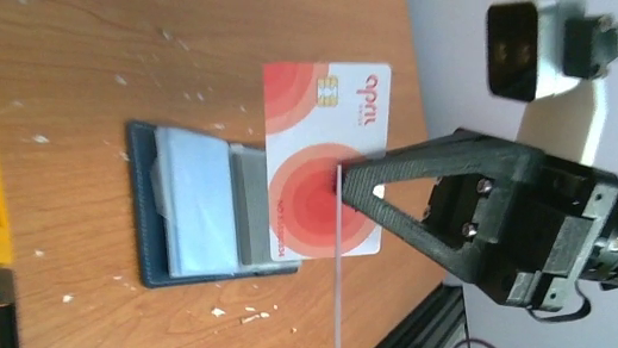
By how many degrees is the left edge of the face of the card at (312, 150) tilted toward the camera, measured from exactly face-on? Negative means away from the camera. 12
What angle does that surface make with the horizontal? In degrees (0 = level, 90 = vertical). 50 deg
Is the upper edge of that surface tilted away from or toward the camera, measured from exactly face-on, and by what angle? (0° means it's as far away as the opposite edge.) toward by 9 deg
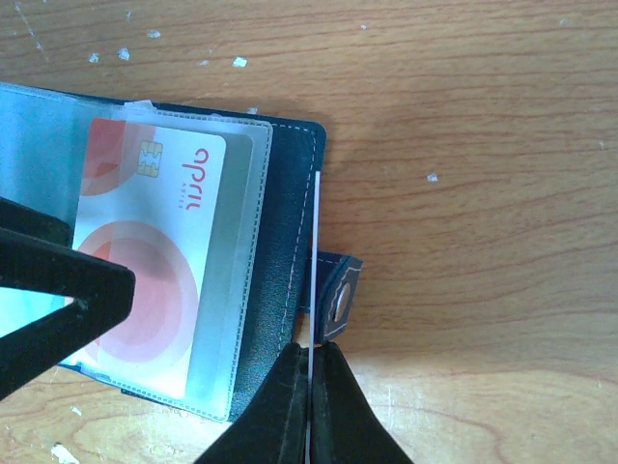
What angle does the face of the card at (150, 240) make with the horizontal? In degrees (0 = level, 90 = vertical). 3 deg
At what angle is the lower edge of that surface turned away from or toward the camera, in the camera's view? away by 5 deg
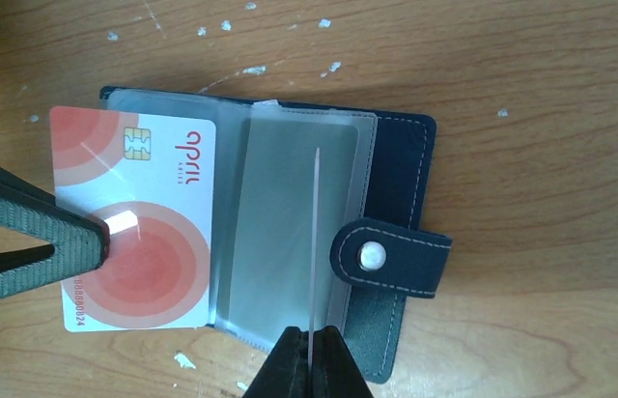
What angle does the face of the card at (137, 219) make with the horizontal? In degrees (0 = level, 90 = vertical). 33 deg
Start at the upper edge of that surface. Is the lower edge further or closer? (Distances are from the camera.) further
